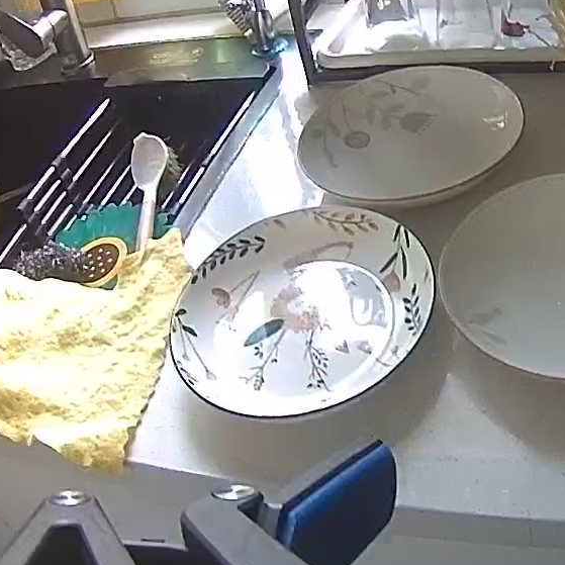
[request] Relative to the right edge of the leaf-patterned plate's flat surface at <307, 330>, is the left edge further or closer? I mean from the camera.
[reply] further
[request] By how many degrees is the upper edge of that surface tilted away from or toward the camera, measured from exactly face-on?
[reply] away by 42°
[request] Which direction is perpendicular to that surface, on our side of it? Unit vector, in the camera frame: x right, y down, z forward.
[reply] (-0.29, -0.69, -0.67)
